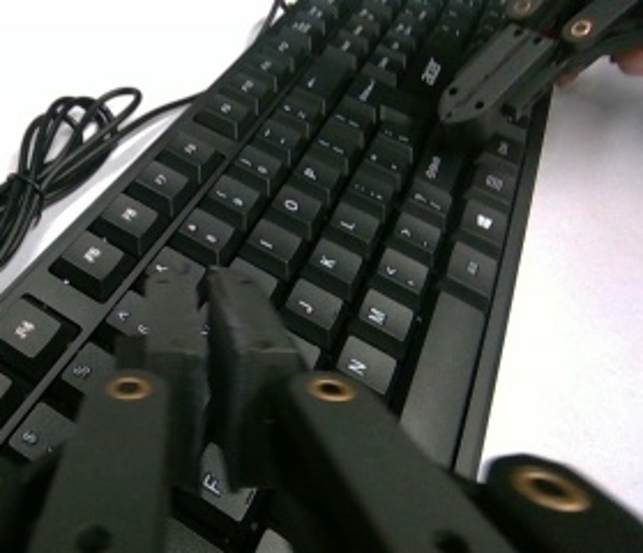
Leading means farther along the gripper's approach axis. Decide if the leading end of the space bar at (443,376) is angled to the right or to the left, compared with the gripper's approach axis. right
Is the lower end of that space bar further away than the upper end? no
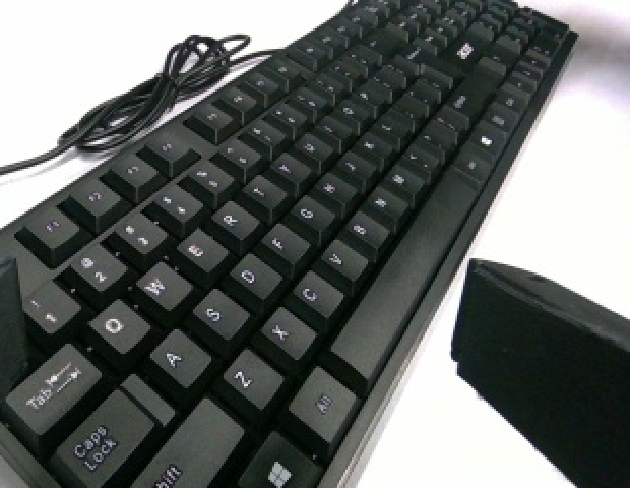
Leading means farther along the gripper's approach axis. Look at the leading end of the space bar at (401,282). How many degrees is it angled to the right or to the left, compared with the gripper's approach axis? right by 42 deg
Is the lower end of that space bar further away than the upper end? no
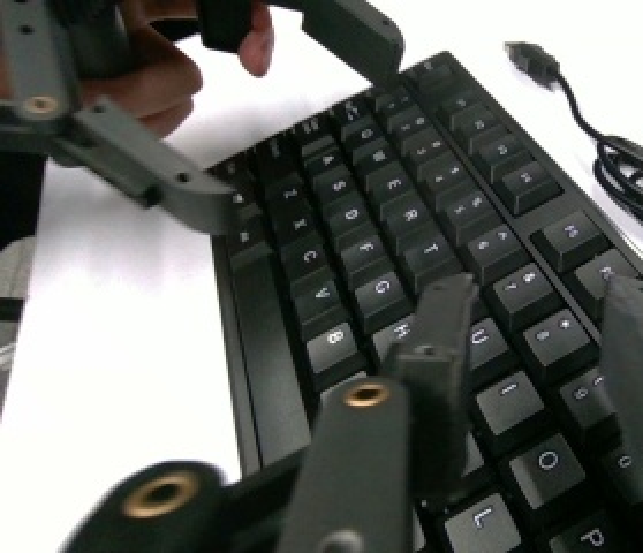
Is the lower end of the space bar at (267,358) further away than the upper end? no
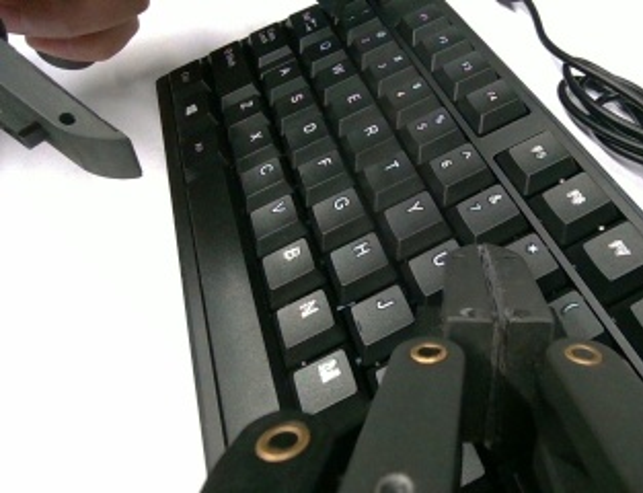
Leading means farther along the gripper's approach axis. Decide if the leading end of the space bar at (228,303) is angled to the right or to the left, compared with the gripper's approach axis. left
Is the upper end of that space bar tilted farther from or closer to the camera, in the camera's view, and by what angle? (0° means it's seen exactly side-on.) farther by 34 deg
